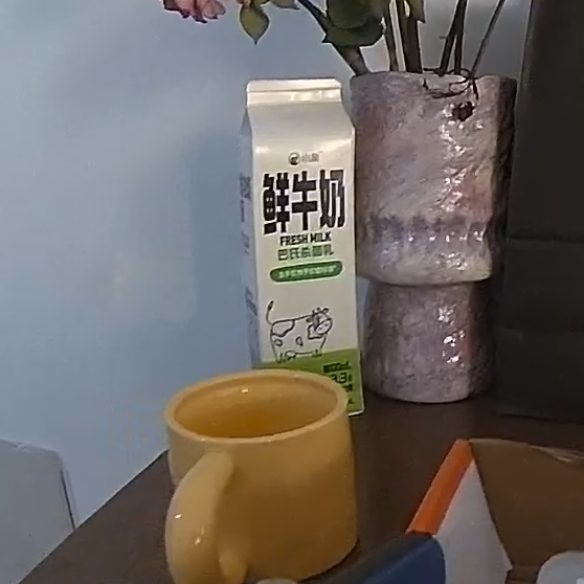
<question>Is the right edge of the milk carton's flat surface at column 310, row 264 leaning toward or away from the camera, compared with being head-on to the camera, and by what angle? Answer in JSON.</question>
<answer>{"direction": "away", "degrees": 14}</answer>
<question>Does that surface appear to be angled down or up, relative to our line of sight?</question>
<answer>down</answer>
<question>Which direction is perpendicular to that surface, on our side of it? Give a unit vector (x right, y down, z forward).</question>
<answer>(0.21, 0.19, -0.96)</answer>
